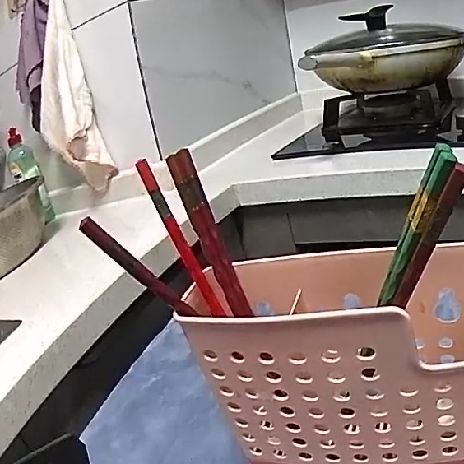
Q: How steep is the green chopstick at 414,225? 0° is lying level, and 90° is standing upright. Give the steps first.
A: Ends: lower 382,306; upper 449,145
Axis, upper to lower (right, down, forward): (-0.10, 0.83, 0.55)
Up: (-0.29, -0.89, -0.35)
Result: 64 degrees
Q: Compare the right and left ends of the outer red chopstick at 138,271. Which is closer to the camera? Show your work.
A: Ends: right 197,320; left 81,220
Axis, left to right (right, down, forward): (0.66, 0.65, 0.38)
Result: Left
